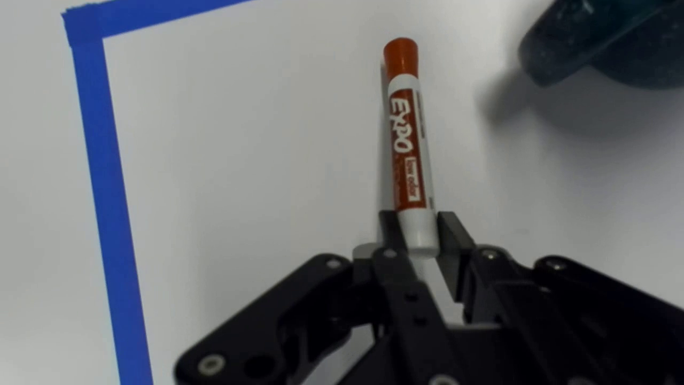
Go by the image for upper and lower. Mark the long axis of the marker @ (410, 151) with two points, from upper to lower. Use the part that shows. (398, 38) and (422, 258)
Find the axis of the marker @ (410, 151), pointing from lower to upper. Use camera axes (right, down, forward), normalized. (-0.03, -0.92, 0.39)
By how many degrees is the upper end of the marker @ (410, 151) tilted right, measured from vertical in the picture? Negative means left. -6
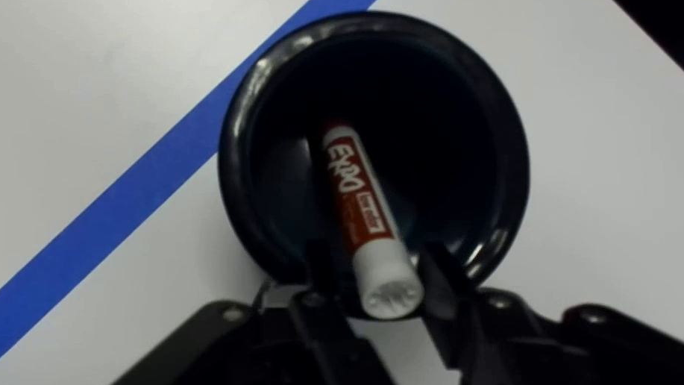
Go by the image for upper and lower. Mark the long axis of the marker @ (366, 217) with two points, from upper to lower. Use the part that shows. (333, 120) and (400, 317)
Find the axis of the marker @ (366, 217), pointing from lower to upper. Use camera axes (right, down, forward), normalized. (-0.18, -0.61, 0.77)
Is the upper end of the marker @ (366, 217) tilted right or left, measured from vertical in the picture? Left.
